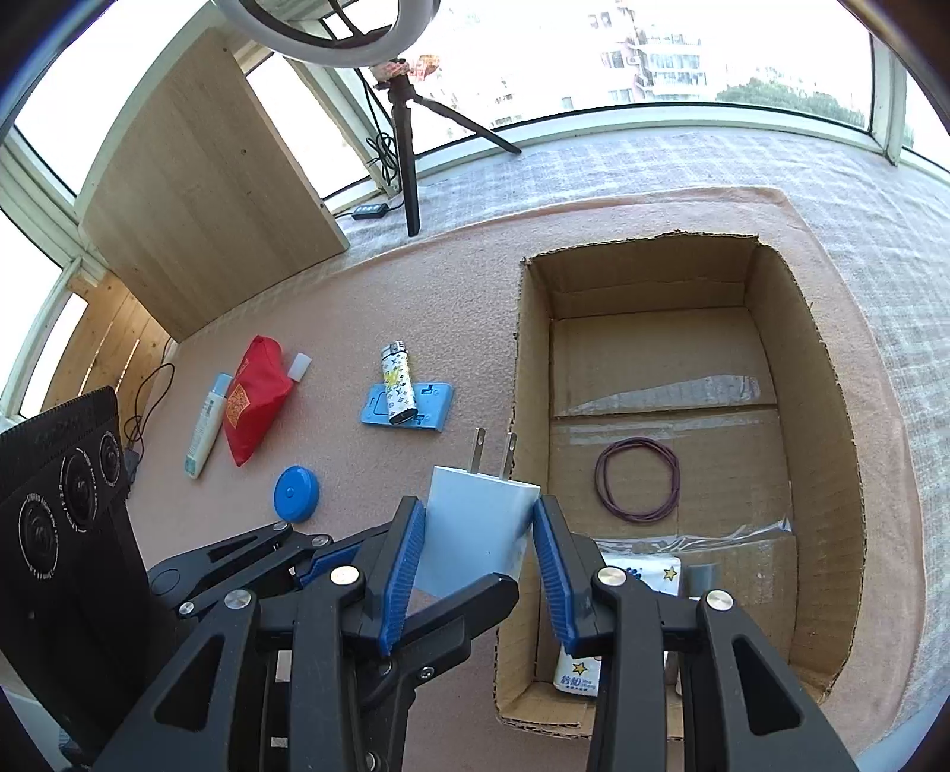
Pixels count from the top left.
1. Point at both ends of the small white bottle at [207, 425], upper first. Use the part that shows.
[226, 373] and [191, 477]
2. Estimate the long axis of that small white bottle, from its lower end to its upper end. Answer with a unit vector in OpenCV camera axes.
(0.29, -0.91, 0.30)
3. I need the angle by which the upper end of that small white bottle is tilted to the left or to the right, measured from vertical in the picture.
right by 19°
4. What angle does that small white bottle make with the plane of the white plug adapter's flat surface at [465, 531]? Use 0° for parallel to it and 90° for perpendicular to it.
10°
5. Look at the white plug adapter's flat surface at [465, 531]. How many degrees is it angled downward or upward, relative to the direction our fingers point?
up by 25°
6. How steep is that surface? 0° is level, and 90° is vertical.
15°
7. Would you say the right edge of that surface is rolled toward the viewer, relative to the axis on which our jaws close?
yep
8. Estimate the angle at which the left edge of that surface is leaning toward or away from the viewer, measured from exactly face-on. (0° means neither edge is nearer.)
away by 27°
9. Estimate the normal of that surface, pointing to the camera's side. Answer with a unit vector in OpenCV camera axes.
(-0.42, -0.23, -0.88)
